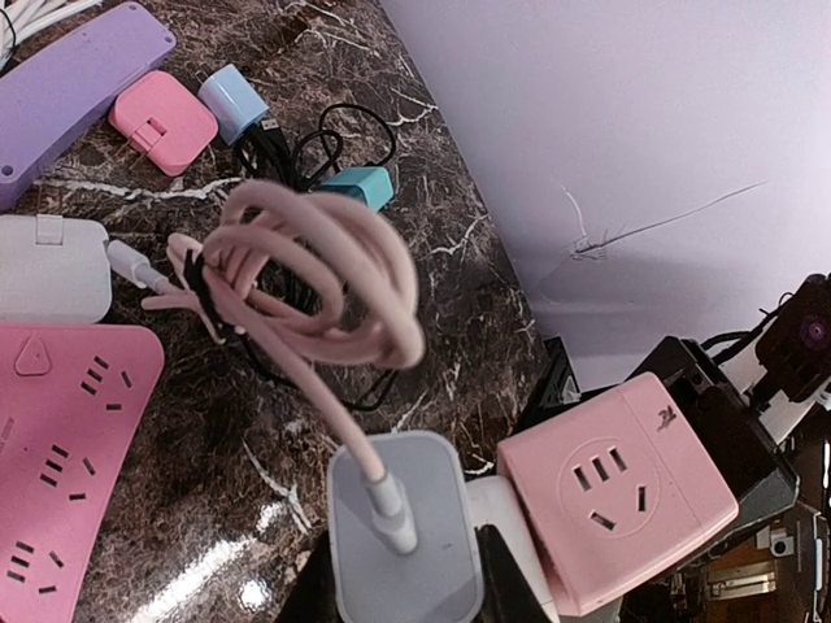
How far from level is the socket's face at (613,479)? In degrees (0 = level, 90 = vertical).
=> 65 degrees
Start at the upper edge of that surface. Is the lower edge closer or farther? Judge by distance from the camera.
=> closer
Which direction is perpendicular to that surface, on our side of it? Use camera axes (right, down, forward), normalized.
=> x=-0.22, y=-0.59, z=-0.78
